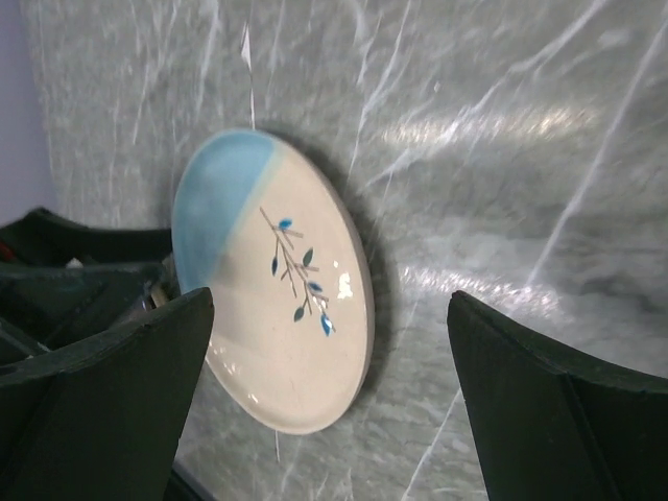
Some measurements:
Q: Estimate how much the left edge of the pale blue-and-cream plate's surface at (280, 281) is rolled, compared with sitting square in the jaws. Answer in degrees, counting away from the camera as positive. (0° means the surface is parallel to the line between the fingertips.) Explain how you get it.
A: Normal (right, down, forward): [-0.68, 0.19, -0.70]
Line between the fingertips: [1.00, 0.00, -0.03]
Result: 41
